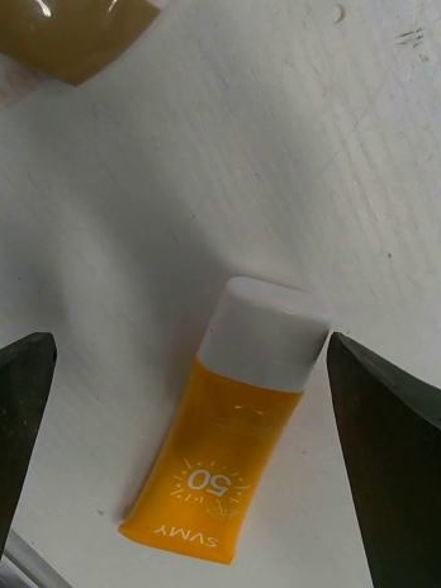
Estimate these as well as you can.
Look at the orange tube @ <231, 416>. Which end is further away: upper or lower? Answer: Lower.
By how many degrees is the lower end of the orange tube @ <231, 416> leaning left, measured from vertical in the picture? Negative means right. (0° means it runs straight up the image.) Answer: 25
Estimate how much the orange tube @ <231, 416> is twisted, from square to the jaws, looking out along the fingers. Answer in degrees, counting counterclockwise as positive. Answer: -21
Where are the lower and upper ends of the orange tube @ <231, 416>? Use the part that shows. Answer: <166, 559> and <290, 288>
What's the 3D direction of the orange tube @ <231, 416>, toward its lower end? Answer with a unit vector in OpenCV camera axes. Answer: (-0.33, 0.86, 0.40)
